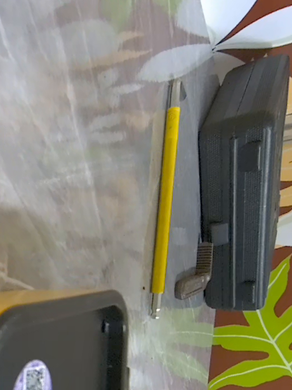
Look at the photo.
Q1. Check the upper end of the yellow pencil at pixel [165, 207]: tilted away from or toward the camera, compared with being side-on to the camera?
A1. away

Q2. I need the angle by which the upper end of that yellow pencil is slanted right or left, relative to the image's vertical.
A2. right by 5 degrees

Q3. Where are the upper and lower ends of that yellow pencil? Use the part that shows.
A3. [176, 79] and [155, 317]

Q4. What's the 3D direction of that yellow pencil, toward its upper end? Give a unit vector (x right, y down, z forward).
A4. [0.01, -0.97, 0.26]

